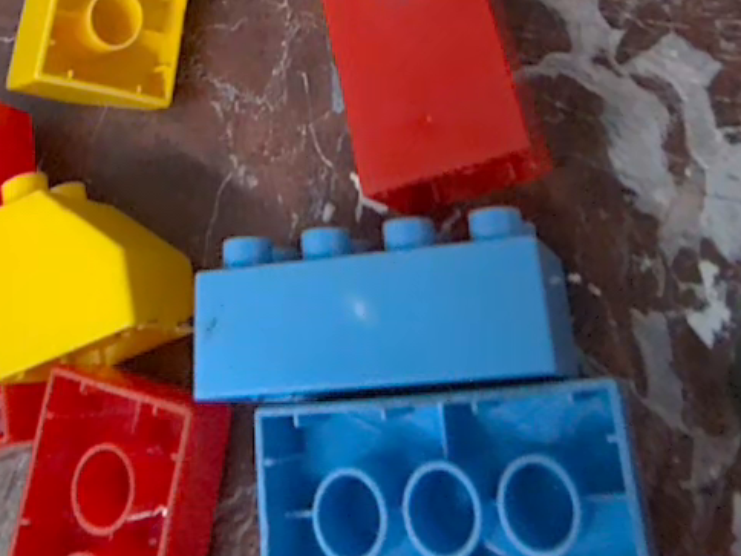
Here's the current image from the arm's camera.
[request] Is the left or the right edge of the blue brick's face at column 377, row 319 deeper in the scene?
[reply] Left
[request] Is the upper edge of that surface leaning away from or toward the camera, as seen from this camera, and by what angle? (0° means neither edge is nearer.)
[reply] Away by 1 degree
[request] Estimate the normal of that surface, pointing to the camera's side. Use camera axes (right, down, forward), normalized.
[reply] (-0.30, -0.04, -0.95)
